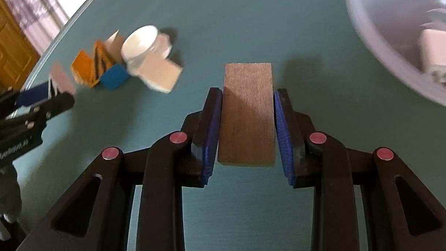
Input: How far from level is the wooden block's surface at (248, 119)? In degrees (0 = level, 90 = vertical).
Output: 12 degrees
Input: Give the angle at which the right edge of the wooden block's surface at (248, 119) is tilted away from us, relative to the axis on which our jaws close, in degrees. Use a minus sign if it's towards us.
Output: -5
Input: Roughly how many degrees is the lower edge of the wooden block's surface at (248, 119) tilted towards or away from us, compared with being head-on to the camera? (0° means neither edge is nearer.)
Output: Towards us by 17 degrees
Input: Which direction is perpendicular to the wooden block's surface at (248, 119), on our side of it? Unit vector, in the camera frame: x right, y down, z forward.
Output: [-0.17, -0.28, -0.95]
